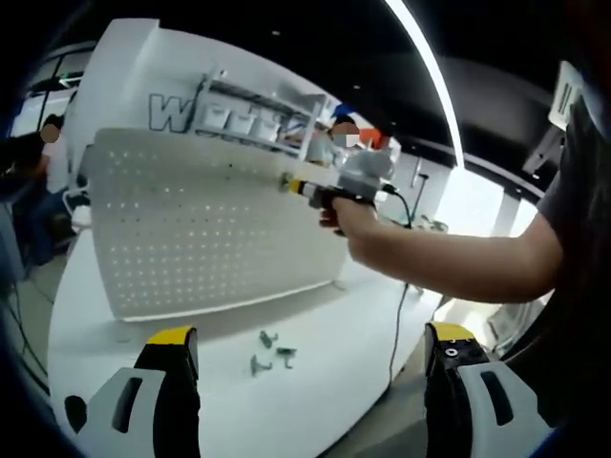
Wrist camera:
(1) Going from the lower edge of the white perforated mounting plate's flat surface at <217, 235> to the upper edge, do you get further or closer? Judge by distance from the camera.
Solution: closer
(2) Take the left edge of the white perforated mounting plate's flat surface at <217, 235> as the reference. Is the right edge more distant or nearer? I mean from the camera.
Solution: more distant
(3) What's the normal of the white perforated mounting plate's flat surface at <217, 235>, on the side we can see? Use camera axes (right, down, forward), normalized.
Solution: (0.62, 0.42, -0.66)
